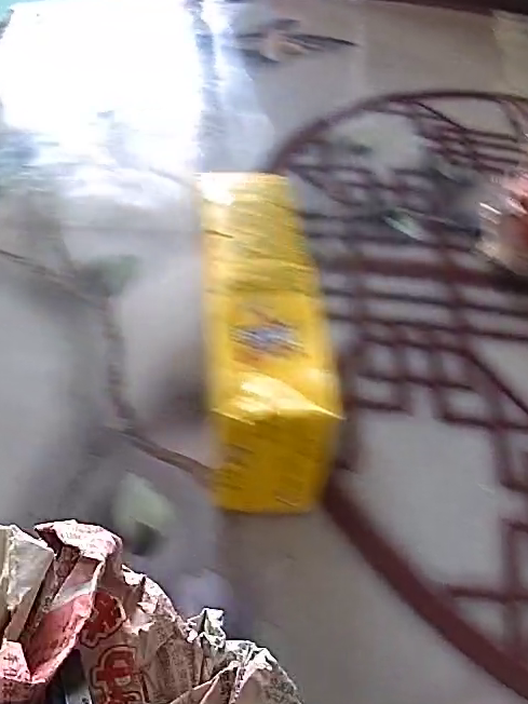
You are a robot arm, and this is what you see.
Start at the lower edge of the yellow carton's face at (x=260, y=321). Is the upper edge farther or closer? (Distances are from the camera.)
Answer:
farther
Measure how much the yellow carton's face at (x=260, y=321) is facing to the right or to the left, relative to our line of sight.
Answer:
to the right by 3°
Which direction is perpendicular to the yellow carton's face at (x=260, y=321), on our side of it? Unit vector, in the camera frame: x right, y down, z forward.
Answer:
x=0.05, y=-0.65, z=-0.76
